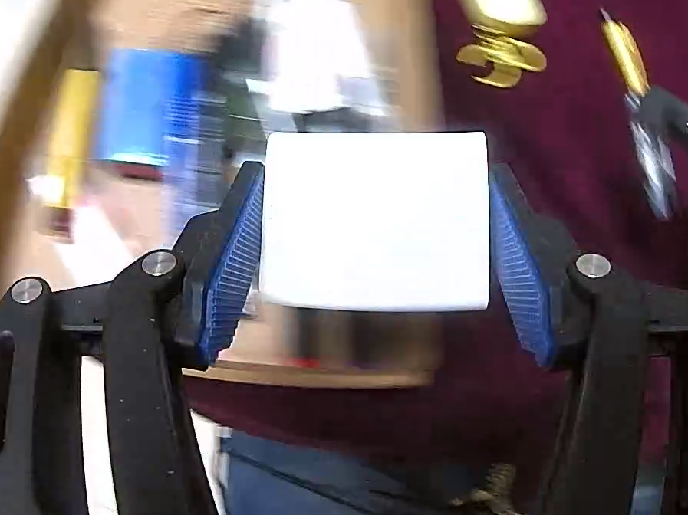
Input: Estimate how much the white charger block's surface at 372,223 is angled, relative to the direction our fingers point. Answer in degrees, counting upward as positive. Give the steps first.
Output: Normal (right, down, forward): [-0.15, -0.04, -0.99]
Fingers: [0.05, -0.65, 0.76]
Result: 43
